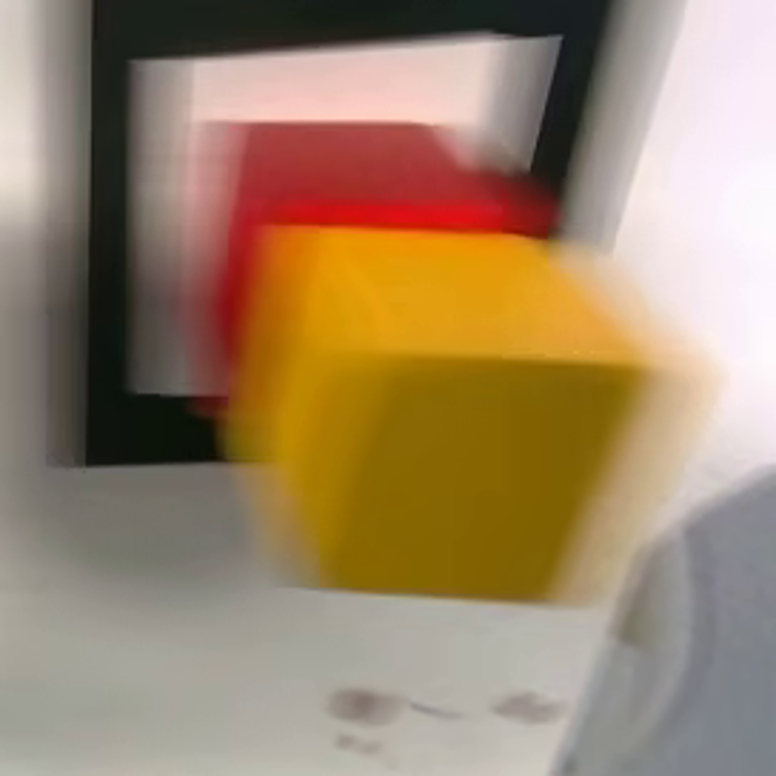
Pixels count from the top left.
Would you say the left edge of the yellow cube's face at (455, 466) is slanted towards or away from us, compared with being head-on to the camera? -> towards
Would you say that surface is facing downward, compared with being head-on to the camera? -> yes
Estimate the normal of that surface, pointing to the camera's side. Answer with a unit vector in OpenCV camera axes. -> (0.22, 0.43, -0.88)
